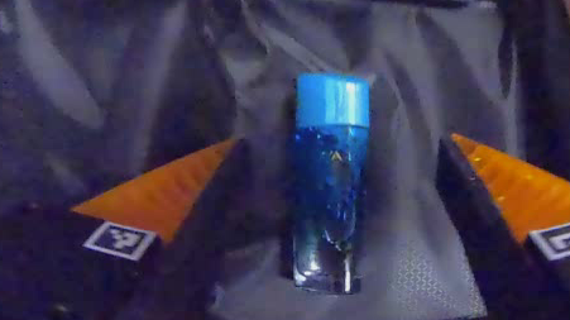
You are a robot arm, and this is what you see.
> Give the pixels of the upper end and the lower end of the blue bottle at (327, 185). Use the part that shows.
(333, 74) and (323, 293)
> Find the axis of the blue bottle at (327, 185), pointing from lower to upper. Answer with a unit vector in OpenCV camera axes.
(0.07, -1.00, -0.04)
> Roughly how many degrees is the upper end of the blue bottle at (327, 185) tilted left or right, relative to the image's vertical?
right by 2 degrees
